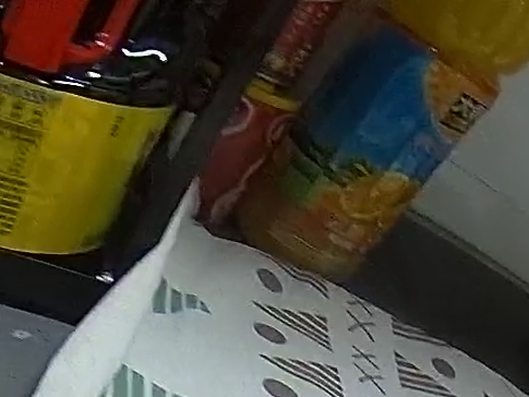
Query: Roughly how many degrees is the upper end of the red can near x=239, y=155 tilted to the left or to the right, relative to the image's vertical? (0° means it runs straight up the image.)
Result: 29° to the right
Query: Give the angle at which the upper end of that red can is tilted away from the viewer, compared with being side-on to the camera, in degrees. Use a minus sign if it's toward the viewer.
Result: -18
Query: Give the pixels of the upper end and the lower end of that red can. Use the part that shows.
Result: x=277, y=88 and x=201, y=224
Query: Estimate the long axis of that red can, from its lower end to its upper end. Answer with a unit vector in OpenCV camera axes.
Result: [0.46, -0.82, -0.34]
